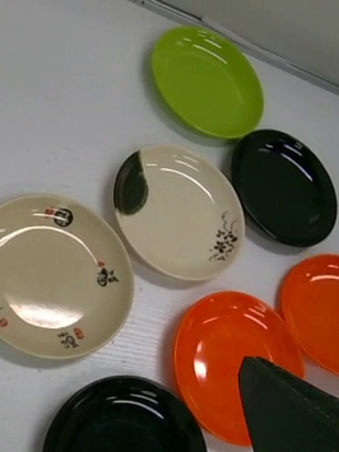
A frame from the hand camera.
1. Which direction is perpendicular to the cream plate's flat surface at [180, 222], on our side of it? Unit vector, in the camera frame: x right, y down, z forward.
[0.46, -0.42, -0.78]
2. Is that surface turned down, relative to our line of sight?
No
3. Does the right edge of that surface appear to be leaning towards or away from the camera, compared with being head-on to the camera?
Away from the camera
